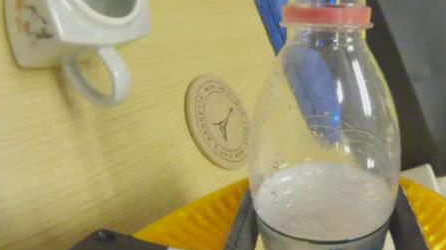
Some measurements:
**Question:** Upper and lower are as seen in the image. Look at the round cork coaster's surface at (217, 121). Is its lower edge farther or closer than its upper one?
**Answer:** Closer

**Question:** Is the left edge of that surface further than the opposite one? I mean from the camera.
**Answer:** No

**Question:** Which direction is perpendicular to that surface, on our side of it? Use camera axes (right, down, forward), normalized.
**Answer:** x=0.75, y=-0.33, z=-0.58

